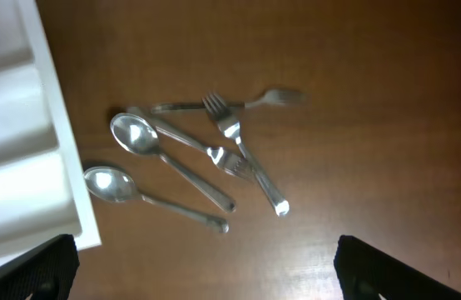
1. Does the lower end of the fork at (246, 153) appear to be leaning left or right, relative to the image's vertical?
Right.
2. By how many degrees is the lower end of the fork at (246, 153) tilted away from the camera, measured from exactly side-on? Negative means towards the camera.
8
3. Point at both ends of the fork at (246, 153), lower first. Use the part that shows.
(286, 213) and (208, 95)
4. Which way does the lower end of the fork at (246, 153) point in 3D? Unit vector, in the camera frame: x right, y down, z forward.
x=0.55, y=0.83, z=0.08
